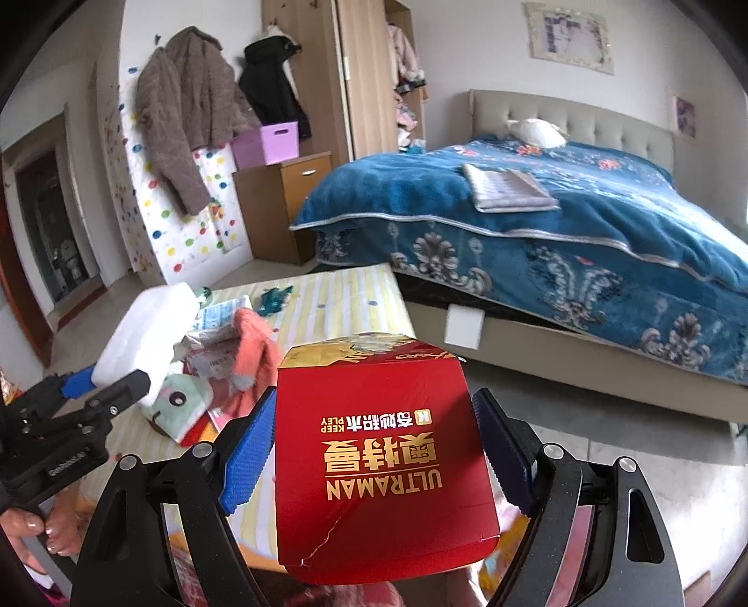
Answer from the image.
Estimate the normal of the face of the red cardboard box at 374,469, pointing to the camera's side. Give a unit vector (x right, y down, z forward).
[0.03, -0.73, -0.68]
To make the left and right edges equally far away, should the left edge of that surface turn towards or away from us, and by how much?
Turn it 2° away from us.
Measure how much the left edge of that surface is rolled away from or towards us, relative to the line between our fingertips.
2° towards us.
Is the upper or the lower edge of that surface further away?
The upper edge.
